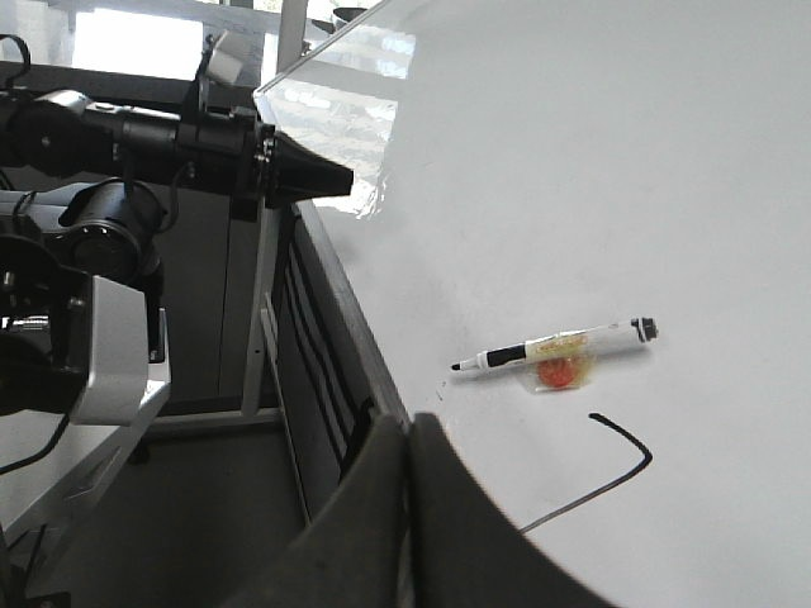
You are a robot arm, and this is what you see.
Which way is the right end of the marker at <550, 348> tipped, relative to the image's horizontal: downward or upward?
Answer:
up
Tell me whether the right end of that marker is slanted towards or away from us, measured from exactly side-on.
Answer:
towards
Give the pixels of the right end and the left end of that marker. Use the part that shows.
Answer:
<656, 329> and <451, 367>
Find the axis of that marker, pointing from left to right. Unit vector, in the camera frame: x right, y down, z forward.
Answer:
(0.90, -0.21, -0.37)
